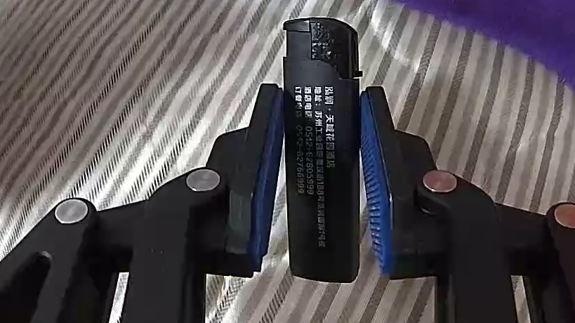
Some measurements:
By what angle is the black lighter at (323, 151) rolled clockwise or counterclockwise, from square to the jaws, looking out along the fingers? counterclockwise by 1°
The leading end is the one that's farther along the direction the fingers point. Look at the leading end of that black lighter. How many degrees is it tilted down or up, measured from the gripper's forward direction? up by 57°
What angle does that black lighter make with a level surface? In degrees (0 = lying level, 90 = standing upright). 20°
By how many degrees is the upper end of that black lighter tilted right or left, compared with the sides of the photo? left by 1°
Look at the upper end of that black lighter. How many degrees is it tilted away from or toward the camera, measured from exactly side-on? toward the camera by 3°
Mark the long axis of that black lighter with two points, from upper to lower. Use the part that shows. (320, 18) and (325, 282)
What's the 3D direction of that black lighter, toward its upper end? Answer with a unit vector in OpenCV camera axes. x=-0.01, y=-1.00, z=-0.08
